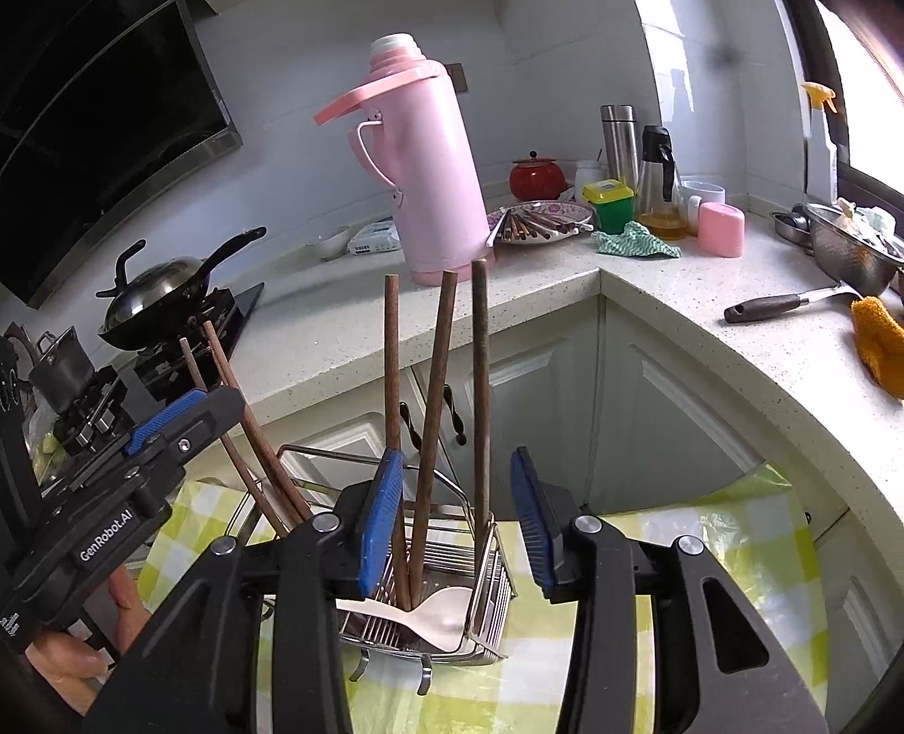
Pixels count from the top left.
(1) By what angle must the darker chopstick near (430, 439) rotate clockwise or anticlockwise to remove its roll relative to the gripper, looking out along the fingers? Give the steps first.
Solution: Ends: lower (411, 606); upper (451, 271)
Axis, upper to lower (right, down, forward): x=-0.13, y=0.92, z=0.38
Fingers: x=0.01, y=-0.24, z=0.97
Result: turn it 7° anticlockwise
